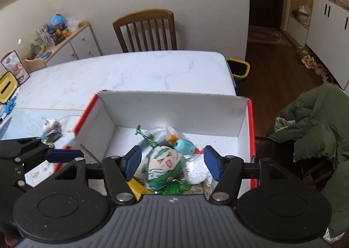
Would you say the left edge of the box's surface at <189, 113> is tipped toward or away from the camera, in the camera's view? Away.
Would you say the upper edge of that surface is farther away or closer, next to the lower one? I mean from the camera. Closer.
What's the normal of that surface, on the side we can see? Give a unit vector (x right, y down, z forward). [-0.20, 0.77, -0.60]
